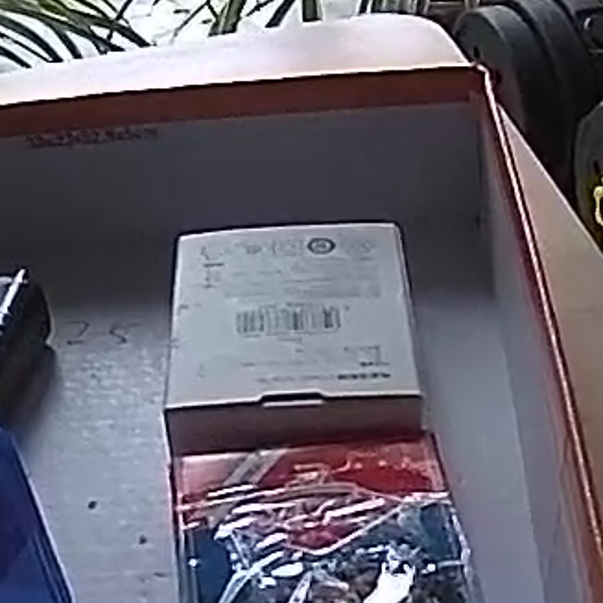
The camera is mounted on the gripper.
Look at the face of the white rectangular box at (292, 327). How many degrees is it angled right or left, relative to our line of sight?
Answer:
Left by 6°.
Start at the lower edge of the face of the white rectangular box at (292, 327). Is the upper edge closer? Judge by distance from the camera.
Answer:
No.
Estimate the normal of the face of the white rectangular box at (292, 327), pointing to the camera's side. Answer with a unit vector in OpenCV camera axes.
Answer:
[-0.06, -0.83, -0.56]
